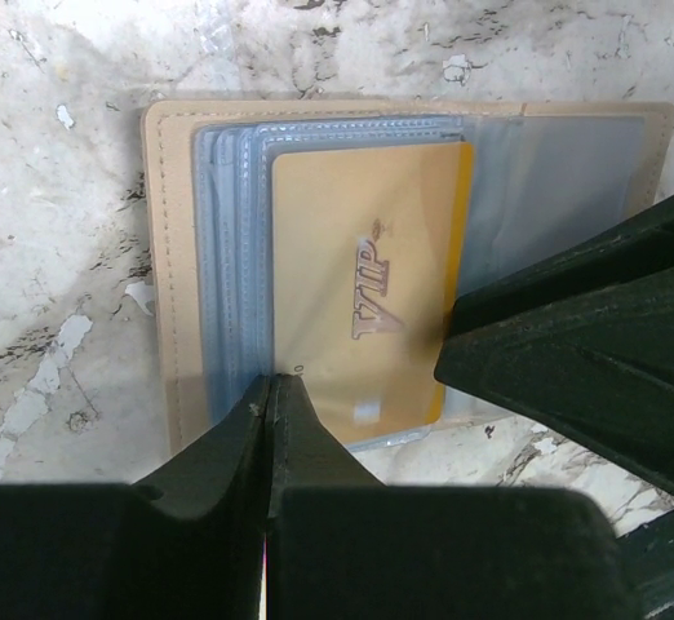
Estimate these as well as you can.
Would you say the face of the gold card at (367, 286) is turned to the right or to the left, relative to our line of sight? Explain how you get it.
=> Normal (right, down, forward): x=0.40, y=0.33, z=-0.85
Result: to the right
